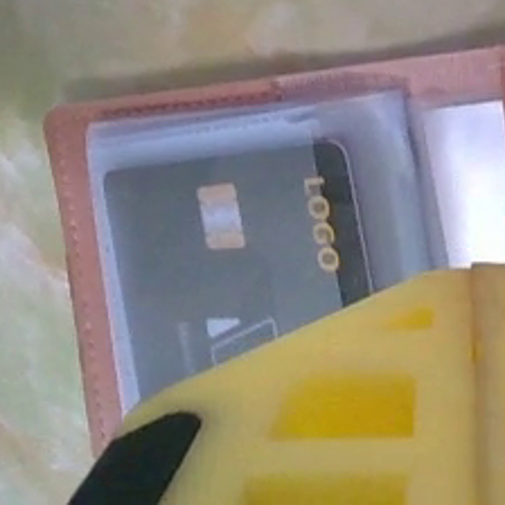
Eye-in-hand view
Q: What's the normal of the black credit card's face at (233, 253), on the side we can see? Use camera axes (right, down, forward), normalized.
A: [-0.63, 0.27, -0.73]
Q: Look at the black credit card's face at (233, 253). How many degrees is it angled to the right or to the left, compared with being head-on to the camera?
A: 42 degrees to the left
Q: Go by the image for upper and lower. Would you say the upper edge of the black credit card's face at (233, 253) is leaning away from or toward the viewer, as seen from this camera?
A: Toward the viewer
